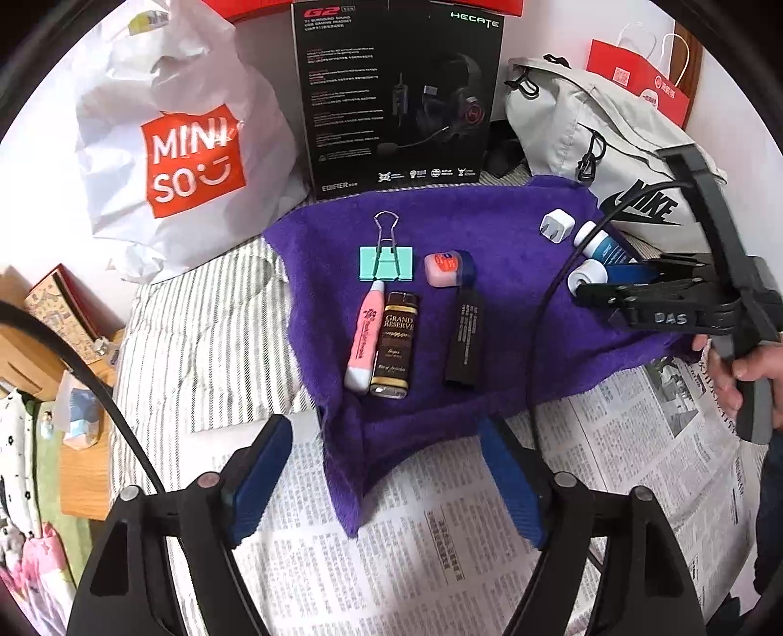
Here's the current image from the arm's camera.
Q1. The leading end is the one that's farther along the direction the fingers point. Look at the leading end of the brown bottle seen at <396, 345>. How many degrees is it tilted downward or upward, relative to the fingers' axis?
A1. Upward by 43 deg.

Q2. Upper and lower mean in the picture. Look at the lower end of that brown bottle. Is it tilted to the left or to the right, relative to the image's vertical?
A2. To the left.

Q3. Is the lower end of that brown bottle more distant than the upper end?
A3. No.

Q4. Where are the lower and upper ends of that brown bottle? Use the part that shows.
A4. <387, 398> and <405, 291>

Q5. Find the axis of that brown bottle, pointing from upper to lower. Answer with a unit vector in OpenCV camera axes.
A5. (-0.15, 0.80, -0.58)

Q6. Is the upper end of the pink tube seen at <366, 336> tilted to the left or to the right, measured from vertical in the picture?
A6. To the right.

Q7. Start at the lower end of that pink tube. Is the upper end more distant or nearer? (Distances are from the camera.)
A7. More distant.

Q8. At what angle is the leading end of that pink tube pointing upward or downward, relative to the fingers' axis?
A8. Upward by 42 deg.

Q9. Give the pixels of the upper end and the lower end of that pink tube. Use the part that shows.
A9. <378, 280> and <355, 392>

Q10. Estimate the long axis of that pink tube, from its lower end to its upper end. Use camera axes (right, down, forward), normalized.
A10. (0.13, -0.80, 0.59)

